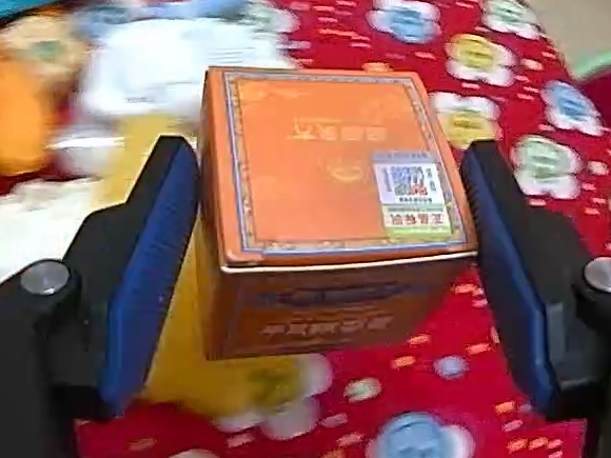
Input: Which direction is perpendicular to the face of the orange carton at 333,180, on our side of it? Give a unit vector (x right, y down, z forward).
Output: [0.17, -0.38, -0.91]
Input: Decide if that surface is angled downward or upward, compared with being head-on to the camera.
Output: Up
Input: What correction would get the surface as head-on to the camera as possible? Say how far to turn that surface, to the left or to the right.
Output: Turn it left by 13 degrees
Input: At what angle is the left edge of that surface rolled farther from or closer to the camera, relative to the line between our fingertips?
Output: Closer by 11 degrees
